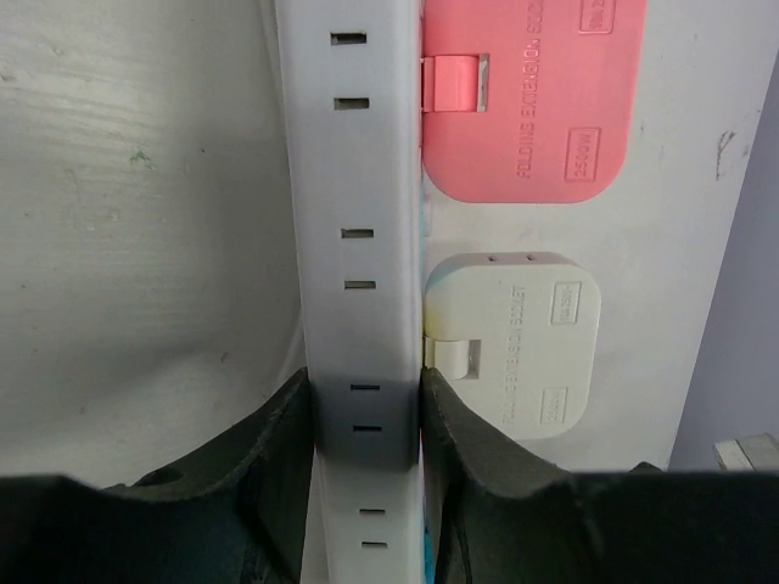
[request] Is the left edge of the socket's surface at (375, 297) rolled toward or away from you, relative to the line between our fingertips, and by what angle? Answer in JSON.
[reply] {"direction": "none", "degrees": 0}
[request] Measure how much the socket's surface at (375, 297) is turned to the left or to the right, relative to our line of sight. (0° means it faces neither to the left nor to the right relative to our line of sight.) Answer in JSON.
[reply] {"direction": "left", "degrees": 2}
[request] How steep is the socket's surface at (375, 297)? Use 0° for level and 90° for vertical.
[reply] 39°
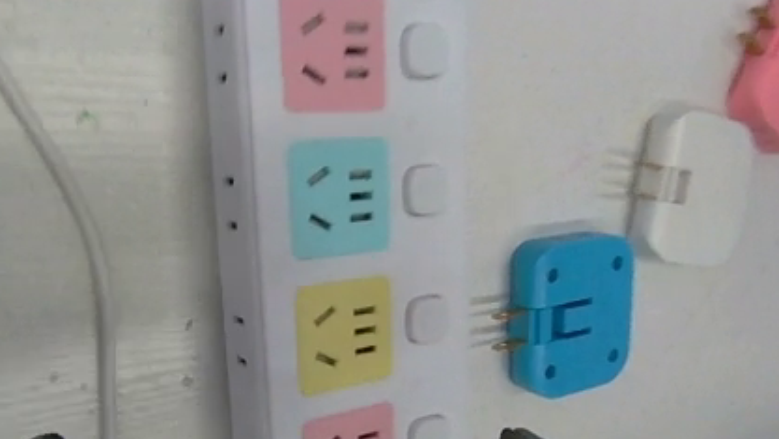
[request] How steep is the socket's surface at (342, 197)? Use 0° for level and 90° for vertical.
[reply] 1°
